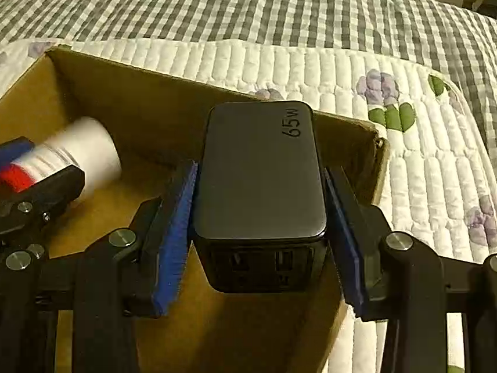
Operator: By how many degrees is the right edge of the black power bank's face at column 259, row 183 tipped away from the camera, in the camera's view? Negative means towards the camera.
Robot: -4
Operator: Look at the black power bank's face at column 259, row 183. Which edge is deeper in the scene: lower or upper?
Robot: upper
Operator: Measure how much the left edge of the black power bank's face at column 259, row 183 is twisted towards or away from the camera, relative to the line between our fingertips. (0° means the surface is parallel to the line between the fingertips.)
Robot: 3° away
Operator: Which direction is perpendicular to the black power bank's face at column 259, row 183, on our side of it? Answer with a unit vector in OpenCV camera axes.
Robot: x=-0.07, y=-0.63, z=-0.77
